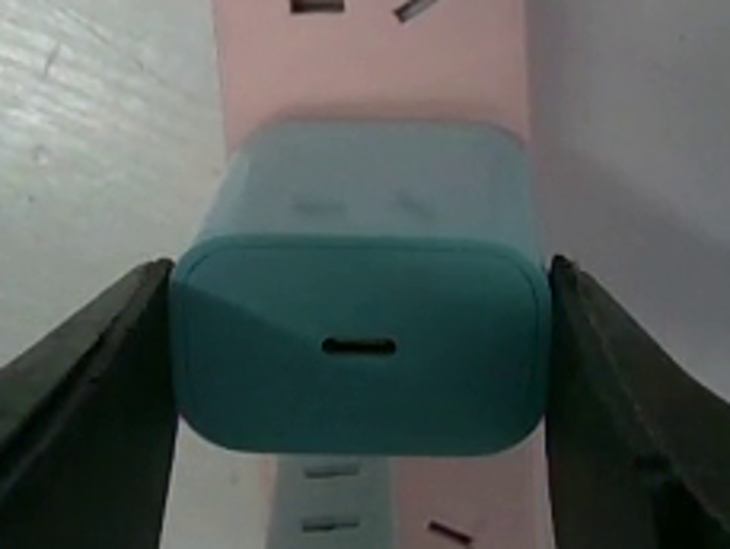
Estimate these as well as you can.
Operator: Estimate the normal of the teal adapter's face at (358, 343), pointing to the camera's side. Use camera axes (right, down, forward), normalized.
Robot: x=-0.09, y=0.34, z=-0.93
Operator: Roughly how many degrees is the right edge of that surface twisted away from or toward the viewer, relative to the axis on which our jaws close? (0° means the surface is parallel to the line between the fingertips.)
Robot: Toward by 3°
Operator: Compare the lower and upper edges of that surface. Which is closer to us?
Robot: Upper
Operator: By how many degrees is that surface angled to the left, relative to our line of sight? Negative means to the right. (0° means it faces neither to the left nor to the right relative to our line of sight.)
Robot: 6
